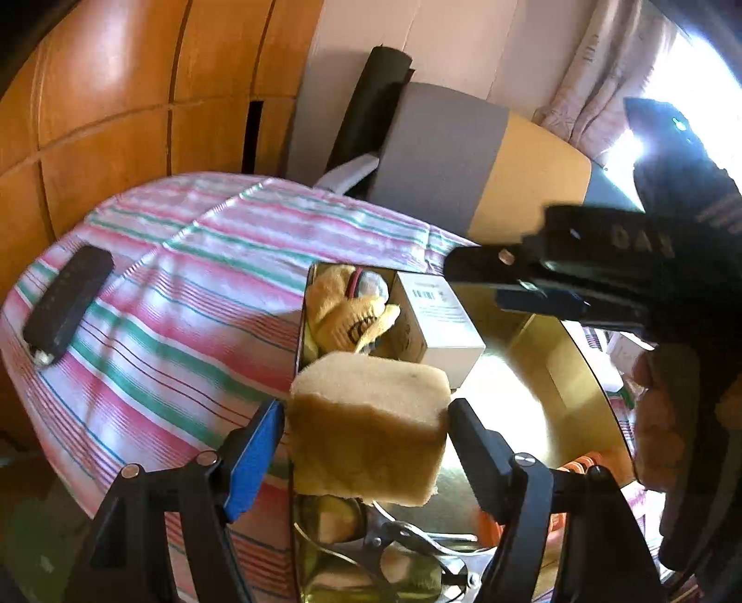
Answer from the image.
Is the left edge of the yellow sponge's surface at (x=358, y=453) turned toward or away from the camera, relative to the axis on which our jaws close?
away
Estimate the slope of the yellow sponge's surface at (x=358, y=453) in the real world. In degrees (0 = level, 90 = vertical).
58°
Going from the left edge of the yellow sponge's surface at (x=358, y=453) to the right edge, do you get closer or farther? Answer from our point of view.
closer
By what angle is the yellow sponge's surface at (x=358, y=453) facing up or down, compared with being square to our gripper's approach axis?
7° up
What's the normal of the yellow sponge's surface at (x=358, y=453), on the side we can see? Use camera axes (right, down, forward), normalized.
[-0.17, 0.06, -0.98]
